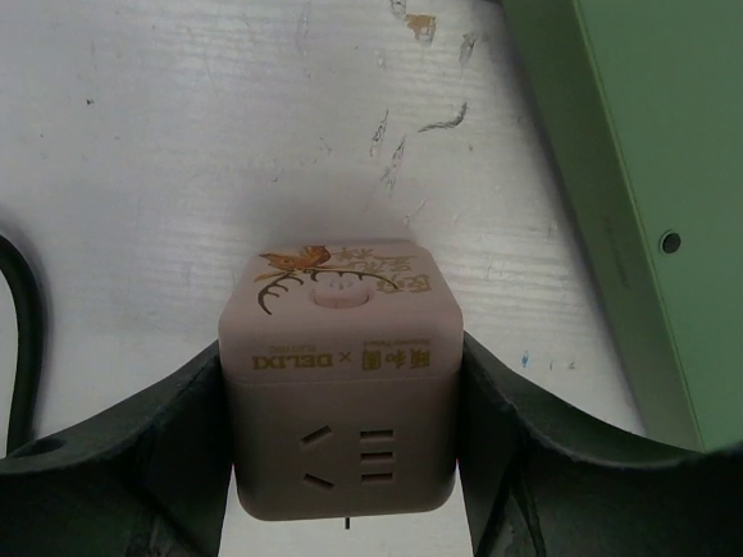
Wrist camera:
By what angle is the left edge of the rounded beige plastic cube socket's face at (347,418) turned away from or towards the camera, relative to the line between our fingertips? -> towards the camera by 4°
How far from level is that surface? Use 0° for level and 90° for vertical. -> 2°
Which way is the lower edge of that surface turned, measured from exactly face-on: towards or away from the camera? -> away from the camera
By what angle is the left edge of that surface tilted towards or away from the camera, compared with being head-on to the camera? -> towards the camera by 2°
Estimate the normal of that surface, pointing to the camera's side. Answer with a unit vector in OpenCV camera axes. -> x=0.06, y=0.35, z=-0.94
